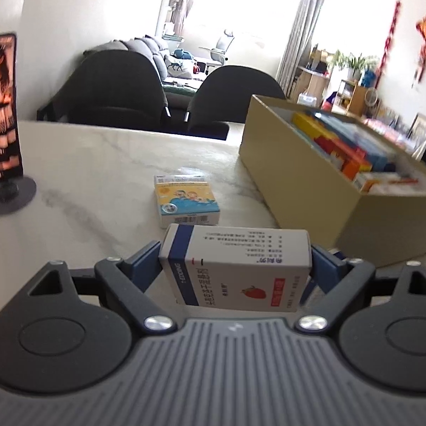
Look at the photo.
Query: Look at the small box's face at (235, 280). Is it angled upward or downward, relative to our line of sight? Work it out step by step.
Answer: Normal (right, down, forward): [-0.15, 0.65, -0.74]
Result: Downward.
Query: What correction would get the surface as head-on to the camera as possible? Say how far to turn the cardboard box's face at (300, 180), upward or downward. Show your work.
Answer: Normal (right, down, forward): [-0.97, 0.00, -0.24]
Result: Turn it downward by 4°.
